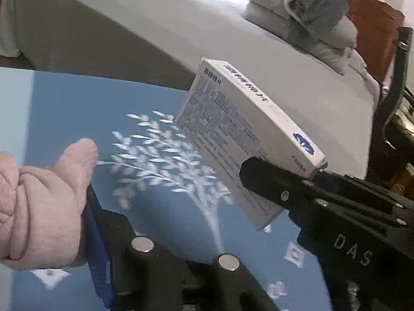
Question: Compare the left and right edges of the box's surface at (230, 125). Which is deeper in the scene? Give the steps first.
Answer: Normal (right, down, forward): (-0.65, 0.16, -0.75)
Result: Left.

